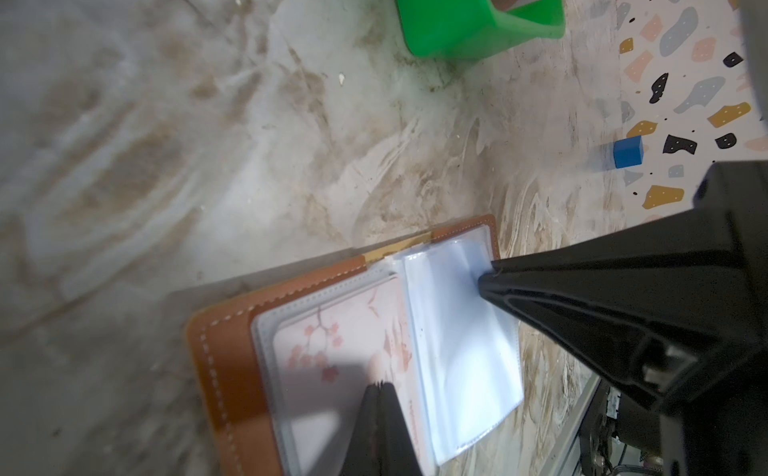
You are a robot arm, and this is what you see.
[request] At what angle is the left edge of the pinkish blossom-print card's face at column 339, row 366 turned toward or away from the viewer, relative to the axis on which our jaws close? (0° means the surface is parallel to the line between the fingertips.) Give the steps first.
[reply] Normal (right, down, forward): x=0.63, y=-0.06, z=-0.77
Line between the fingertips: x=1.00, y=0.00, z=0.03
Result: Toward the viewer by 38 degrees
